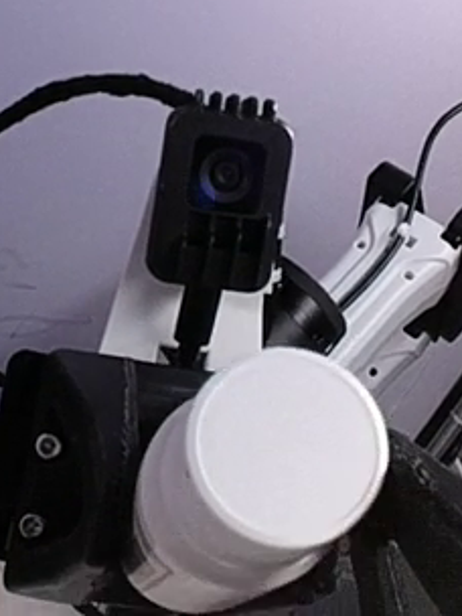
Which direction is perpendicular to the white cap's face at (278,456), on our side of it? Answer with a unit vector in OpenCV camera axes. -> [0.23, -0.43, -0.87]
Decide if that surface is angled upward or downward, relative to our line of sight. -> up
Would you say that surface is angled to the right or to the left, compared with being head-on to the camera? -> right
